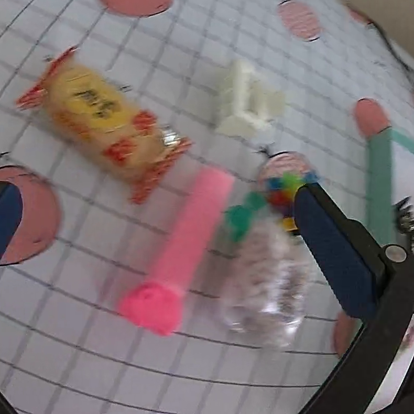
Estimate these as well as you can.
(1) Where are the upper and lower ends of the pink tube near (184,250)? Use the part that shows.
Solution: (220,168) and (144,329)
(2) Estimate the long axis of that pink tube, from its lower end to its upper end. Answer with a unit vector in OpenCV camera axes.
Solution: [0.35, -0.86, 0.38]
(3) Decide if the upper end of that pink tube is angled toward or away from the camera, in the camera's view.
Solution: Away from the camera.
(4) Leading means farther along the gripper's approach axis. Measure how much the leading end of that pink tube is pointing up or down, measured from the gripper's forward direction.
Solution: 34 degrees up.
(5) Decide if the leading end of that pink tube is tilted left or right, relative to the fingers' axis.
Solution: Right.
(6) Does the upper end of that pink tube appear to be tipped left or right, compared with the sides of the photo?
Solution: Right.
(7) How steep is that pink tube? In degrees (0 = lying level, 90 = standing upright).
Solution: 2 degrees.
